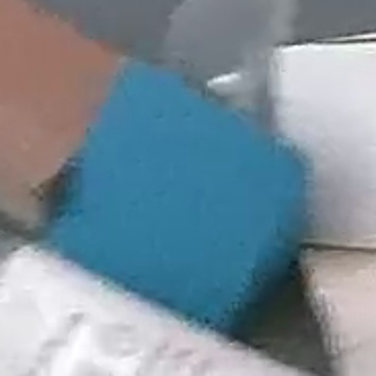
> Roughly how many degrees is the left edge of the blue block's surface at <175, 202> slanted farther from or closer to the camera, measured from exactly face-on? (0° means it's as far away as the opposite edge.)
19 deg farther
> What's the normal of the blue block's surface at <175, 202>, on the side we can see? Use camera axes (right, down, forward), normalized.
x=-0.32, y=0.00, z=-0.95
